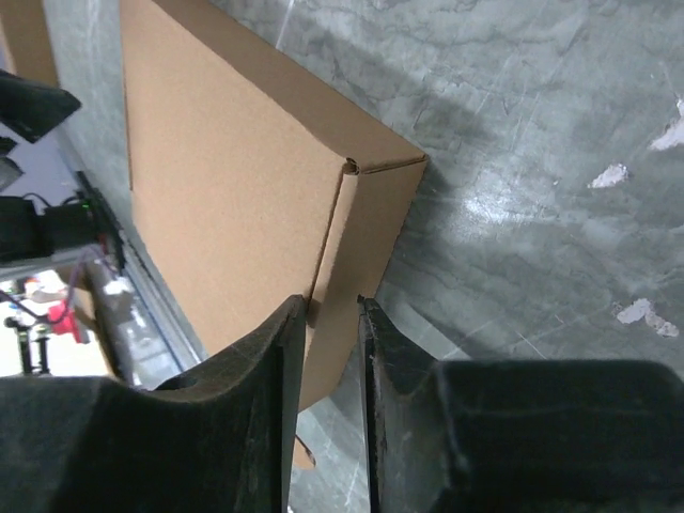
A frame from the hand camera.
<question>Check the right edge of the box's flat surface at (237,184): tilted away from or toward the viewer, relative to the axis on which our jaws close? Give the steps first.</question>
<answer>Normal (right, down, forward): (-0.75, 0.24, -0.61)
Line between the fingertips: (1.00, 0.01, -0.02)
Result: toward</answer>
